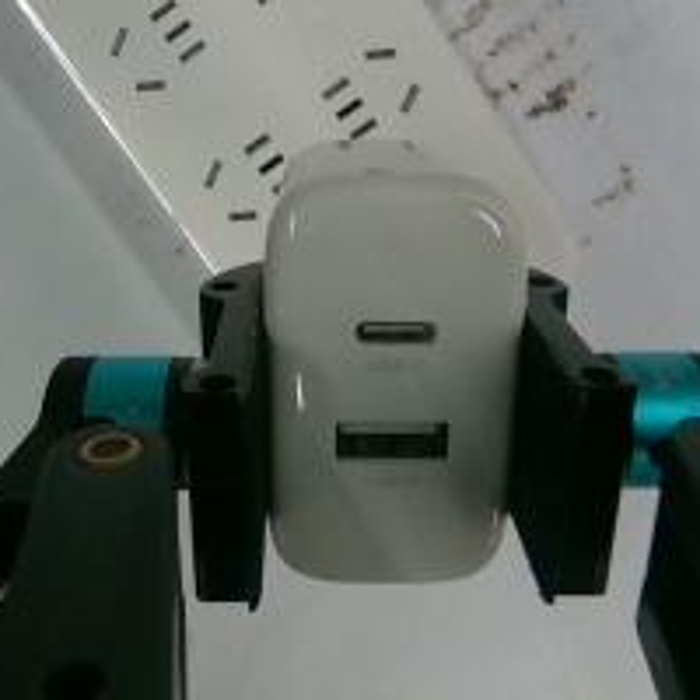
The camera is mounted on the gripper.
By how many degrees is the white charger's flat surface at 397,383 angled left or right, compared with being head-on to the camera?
Right by 7°
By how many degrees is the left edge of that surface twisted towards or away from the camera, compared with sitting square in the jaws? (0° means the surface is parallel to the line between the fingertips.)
Away from the camera by 1°
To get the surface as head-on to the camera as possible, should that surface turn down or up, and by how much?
Turn it up by 22°
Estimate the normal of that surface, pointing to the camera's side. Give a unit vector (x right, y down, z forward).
(0.05, 0.32, -0.94)
